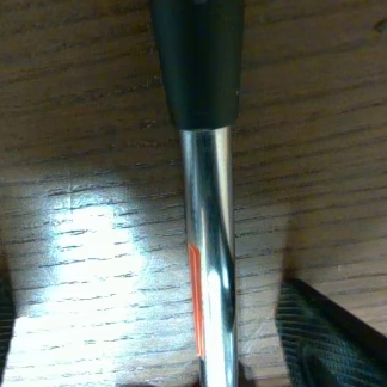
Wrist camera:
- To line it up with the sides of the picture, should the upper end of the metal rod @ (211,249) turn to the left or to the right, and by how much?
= Turn it 3 degrees right
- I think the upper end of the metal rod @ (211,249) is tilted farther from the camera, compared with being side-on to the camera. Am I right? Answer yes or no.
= No
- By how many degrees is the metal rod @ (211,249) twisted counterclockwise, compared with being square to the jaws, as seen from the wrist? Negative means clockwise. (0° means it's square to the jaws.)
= 7
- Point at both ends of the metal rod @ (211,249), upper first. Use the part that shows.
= (203,129) and (218,386)
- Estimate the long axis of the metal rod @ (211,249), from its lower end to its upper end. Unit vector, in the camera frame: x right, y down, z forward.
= x=-0.06, y=-0.87, z=-0.48
